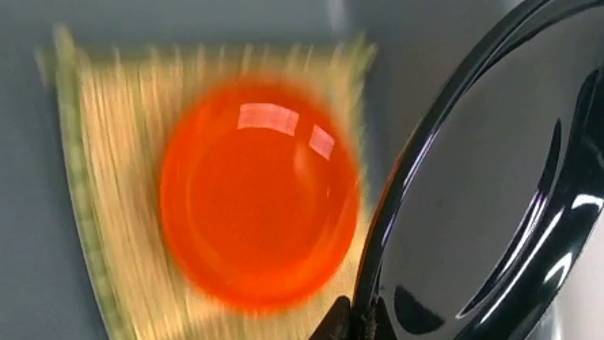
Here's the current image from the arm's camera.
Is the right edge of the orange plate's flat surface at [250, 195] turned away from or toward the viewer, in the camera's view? away
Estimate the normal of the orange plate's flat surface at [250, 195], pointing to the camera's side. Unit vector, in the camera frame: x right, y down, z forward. x=0.56, y=-0.01, z=-0.83
